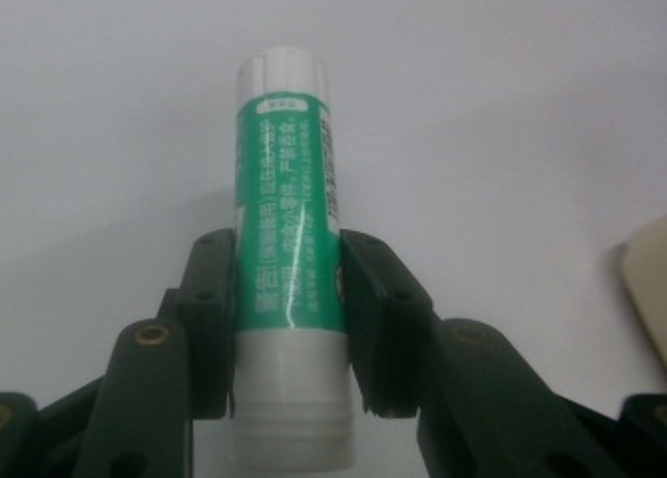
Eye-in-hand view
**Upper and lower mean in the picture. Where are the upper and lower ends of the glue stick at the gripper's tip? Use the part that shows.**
<280, 48> and <298, 471>

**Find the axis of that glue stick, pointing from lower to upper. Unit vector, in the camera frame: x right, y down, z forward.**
x=-0.07, y=-0.97, z=0.24

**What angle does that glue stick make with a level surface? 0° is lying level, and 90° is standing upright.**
9 degrees.

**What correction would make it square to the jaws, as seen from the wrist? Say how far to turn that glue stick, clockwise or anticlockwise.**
Turn it clockwise by 1 degree.

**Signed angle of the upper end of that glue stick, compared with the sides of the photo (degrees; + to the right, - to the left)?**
-2

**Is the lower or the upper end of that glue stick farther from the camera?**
The upper end.

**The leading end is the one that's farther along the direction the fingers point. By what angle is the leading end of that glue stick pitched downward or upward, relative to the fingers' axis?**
Upward by 58 degrees.

